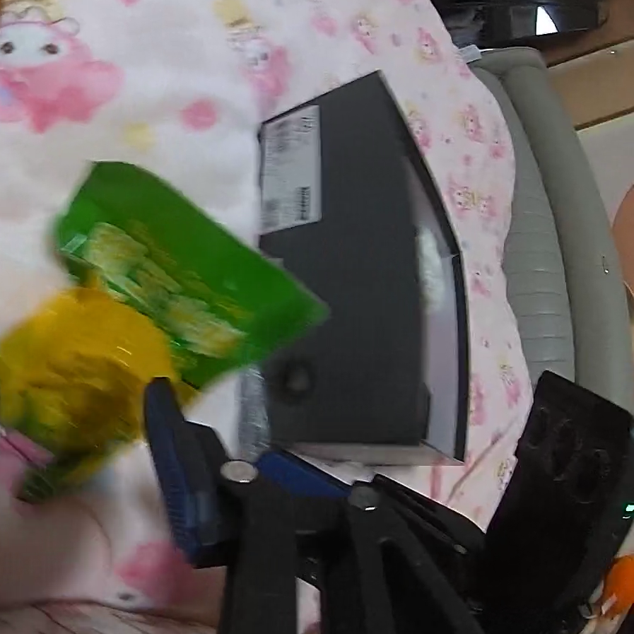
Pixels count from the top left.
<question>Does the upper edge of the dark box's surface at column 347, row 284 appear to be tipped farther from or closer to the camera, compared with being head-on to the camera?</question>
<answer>farther</answer>
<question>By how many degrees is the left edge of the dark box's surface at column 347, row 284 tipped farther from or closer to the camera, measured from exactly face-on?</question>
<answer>farther by 21 deg</answer>
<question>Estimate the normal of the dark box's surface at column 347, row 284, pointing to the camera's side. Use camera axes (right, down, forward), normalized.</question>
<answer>(-0.39, -0.32, -0.86)</answer>
